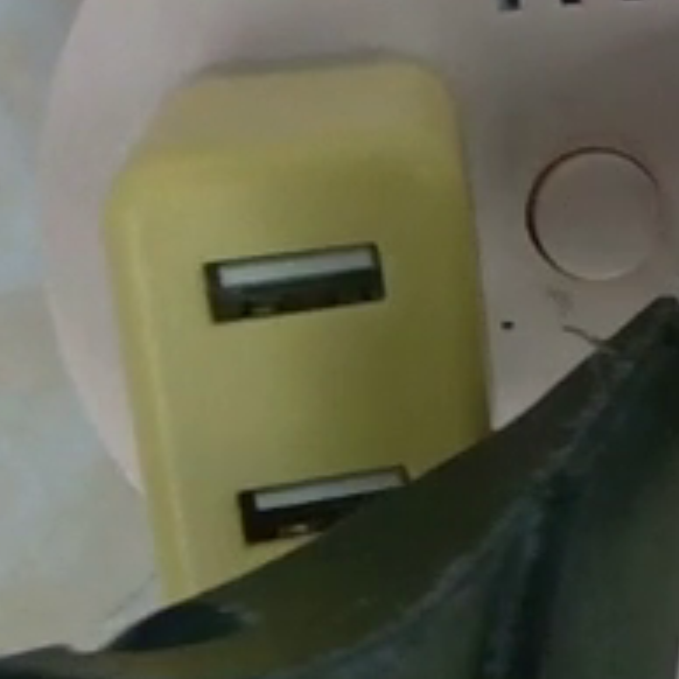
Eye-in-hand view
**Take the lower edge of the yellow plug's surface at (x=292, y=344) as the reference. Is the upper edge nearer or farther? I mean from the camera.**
Nearer.

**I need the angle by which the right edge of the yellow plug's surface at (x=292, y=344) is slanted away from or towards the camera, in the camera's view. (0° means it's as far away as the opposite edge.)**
4 deg towards.

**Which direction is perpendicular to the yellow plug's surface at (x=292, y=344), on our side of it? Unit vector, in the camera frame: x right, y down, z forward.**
x=-0.05, y=0.27, z=-0.96

